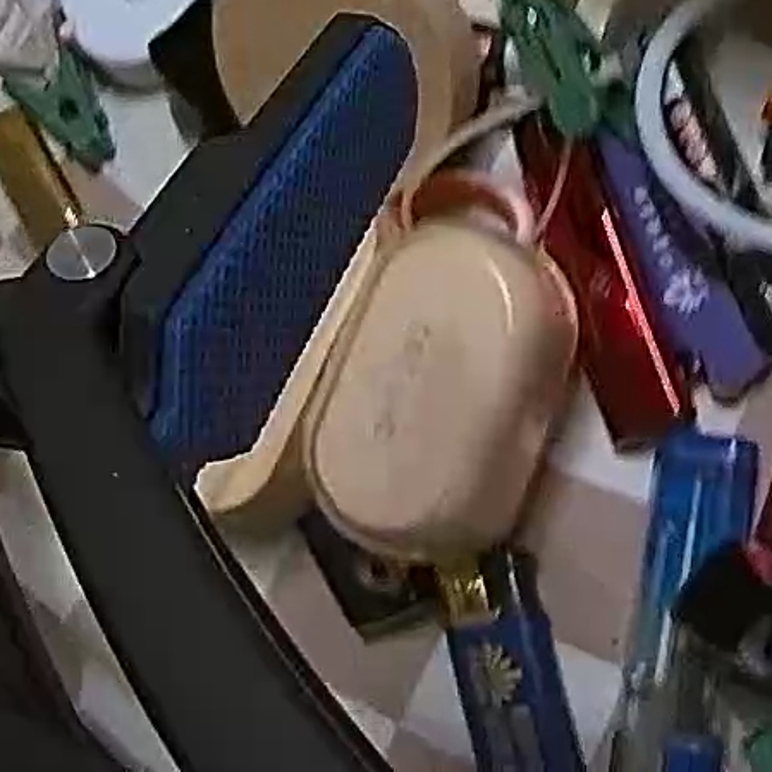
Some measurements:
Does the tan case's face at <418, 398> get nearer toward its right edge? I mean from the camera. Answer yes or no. Yes.
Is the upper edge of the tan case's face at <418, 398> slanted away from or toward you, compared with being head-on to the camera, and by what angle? Away from me by 4°.
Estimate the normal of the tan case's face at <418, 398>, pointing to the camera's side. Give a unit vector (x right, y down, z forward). [-0.40, -0.09, -0.91]
